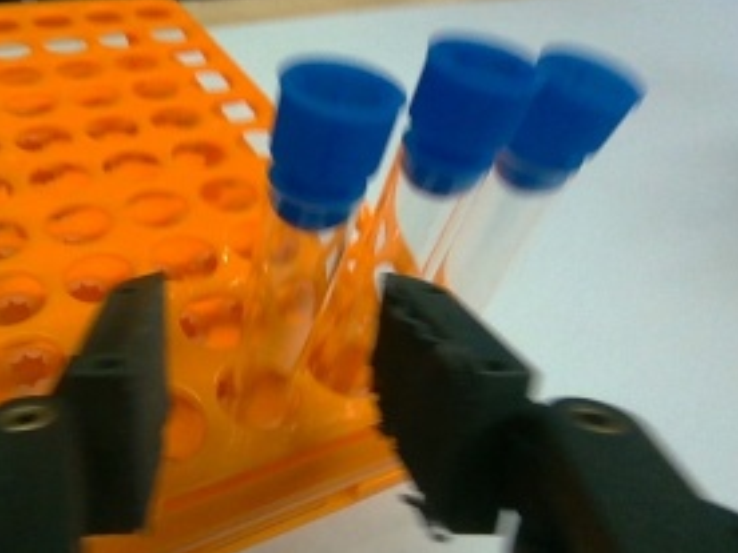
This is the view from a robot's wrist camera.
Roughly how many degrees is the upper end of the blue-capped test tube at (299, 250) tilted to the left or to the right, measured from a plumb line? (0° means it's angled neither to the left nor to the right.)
Right by 1°
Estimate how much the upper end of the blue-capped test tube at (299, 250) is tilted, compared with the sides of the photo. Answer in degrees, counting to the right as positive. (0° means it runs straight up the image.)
14
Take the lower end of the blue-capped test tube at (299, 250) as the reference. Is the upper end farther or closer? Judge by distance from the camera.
Closer
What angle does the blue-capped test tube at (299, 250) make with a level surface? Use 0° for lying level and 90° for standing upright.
86°
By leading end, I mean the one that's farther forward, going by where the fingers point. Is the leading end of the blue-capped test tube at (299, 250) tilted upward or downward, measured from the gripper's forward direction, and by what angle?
Down by 57°
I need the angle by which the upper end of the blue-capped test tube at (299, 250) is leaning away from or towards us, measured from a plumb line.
Towards by 3°
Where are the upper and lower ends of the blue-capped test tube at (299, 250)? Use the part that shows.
(348, 62) and (254, 426)
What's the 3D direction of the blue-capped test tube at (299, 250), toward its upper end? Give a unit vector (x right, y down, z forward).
x=0.26, y=-0.66, z=-0.70
